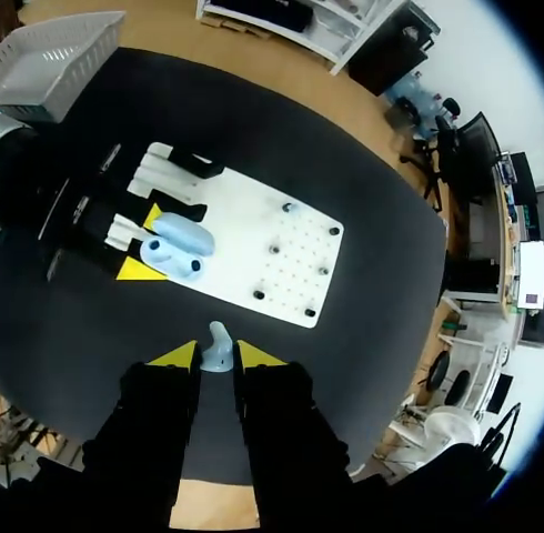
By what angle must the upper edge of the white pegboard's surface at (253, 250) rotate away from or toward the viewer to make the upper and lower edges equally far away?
Turn it 4° toward the viewer.
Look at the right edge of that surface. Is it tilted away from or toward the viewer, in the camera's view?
Away.
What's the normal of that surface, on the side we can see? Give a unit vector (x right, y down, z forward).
(0.37, 0.00, -0.93)
